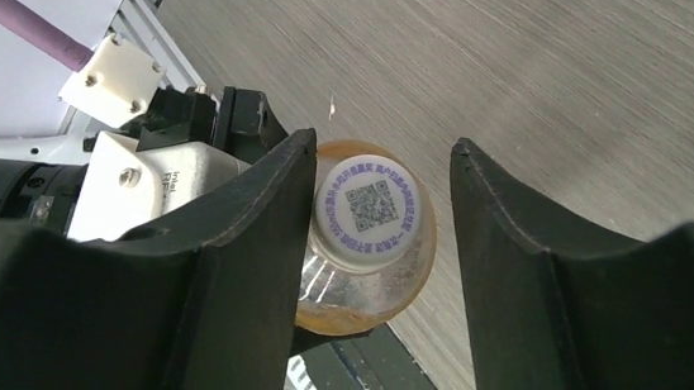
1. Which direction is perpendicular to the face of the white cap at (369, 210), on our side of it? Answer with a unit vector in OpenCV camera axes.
[0.05, -0.14, -0.99]
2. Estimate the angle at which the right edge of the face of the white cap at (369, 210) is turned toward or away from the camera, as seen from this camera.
5° away
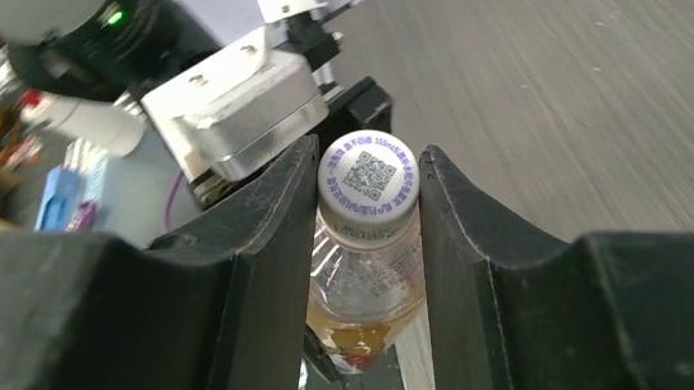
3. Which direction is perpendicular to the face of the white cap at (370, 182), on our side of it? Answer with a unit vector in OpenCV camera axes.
[-0.02, -0.26, -0.97]
